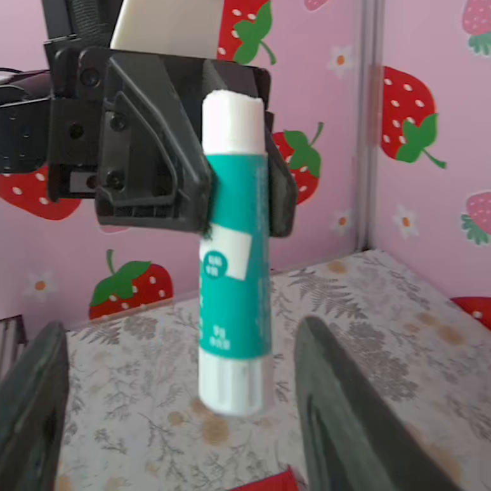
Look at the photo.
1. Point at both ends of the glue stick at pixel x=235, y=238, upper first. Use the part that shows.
x=237, y=90 and x=234, y=416
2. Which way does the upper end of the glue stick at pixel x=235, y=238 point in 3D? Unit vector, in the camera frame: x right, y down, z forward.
x=0.03, y=-1.00, z=-0.07
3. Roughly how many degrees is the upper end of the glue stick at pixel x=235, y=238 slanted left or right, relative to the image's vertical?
Right by 1°.
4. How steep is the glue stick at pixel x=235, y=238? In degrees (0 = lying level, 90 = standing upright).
63°.
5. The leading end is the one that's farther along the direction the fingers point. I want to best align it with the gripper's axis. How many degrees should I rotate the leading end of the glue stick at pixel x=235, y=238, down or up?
Turn it down by 51°.
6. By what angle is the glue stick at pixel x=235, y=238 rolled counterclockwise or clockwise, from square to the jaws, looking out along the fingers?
Clockwise by 2°.
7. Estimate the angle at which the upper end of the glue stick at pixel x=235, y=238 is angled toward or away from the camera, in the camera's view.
Toward the camera by 4°.
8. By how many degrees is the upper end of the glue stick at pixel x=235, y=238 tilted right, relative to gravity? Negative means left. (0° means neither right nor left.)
3
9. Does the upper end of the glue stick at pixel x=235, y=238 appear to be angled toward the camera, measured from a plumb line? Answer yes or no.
No.
